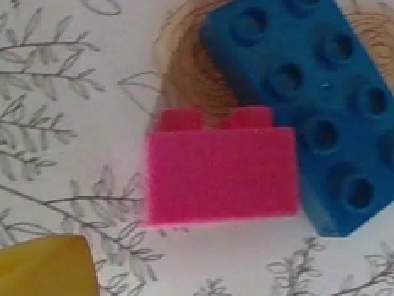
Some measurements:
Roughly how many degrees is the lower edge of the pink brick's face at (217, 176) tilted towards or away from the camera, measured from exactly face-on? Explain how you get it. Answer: Normal (right, down, forward): [0.12, -0.11, -0.99]
Result: 4° towards the camera
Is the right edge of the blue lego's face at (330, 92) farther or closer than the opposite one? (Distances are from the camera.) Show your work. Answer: Normal (right, down, forward): [0.10, -0.10, -0.99]
Result: farther
